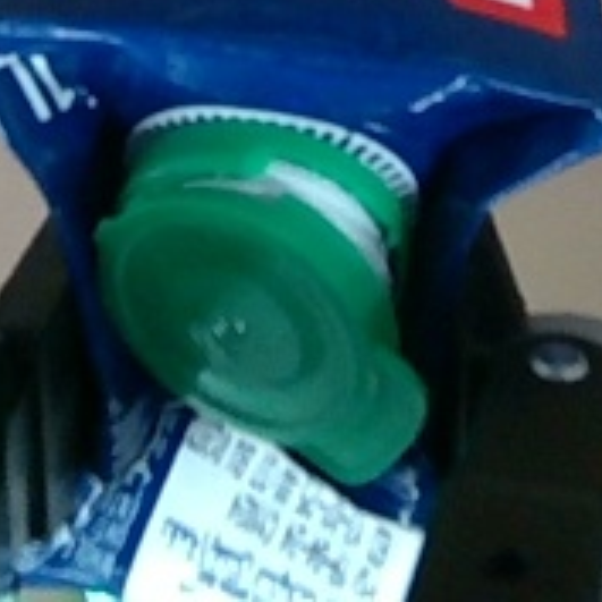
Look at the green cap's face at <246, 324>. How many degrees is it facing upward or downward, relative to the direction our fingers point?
down by 22°
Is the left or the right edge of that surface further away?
left
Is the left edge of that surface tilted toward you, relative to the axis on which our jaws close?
no
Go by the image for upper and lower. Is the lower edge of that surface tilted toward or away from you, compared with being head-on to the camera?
away
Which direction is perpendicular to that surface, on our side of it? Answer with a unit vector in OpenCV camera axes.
[-0.32, 0.71, -0.62]
